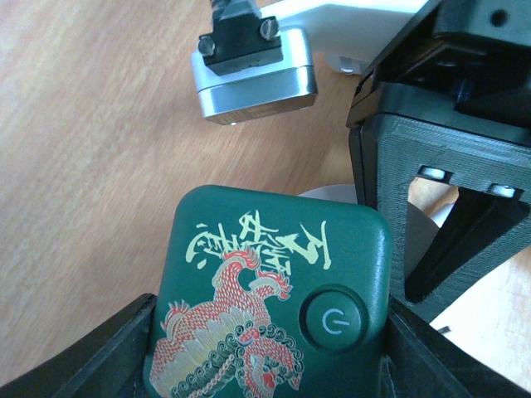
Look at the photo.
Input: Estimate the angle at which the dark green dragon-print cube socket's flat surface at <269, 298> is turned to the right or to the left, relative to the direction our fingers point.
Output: Left by 6°.
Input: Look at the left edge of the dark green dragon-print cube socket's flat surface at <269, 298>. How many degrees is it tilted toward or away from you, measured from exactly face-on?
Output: Away by 5°.
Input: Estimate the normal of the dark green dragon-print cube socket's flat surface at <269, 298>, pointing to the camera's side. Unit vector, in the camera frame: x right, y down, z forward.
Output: x=-0.09, y=-0.19, z=-0.98
